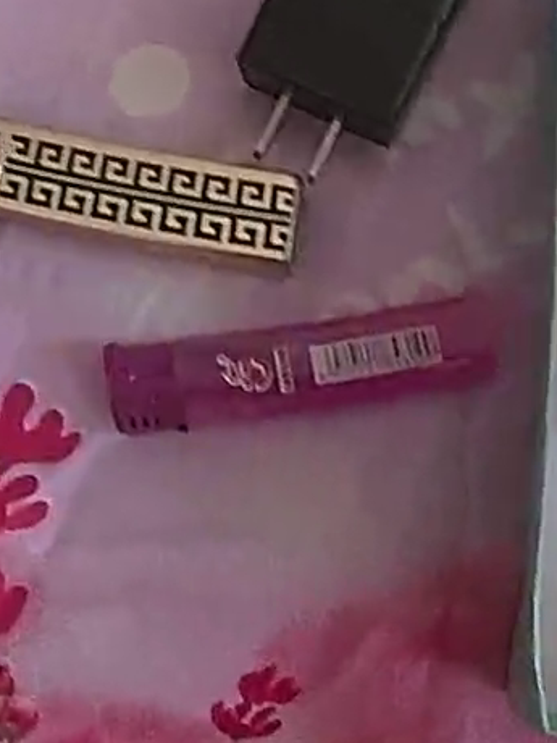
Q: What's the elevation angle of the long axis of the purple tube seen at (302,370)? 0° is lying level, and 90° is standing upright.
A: 3 degrees.
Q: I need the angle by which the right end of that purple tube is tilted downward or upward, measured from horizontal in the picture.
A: 9 degrees upward.
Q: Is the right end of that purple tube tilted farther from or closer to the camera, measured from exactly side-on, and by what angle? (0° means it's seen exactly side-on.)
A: 5 degrees farther from the camera.
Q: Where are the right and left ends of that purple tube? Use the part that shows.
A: (499,331) and (103,394)
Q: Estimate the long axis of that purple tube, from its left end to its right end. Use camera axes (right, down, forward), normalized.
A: x=0.99, y=-0.16, z=0.06
